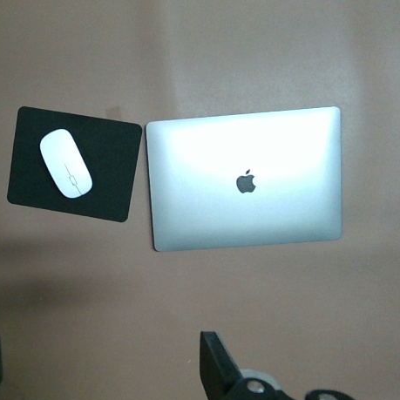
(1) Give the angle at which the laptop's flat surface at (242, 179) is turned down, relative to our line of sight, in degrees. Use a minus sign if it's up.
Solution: 1
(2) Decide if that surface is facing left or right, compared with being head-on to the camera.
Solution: Right
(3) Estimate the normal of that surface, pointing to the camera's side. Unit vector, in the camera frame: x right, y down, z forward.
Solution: x=0.17, y=0.07, z=-0.98
